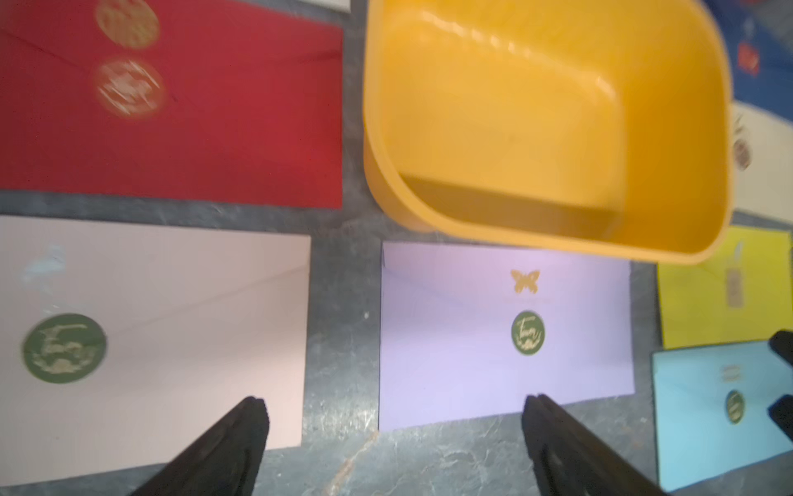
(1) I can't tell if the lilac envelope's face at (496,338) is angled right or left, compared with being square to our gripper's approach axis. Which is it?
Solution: Right
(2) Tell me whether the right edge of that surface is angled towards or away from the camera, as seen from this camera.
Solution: Away
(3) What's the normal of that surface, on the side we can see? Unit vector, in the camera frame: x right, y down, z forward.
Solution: [0.30, -0.06, -0.95]
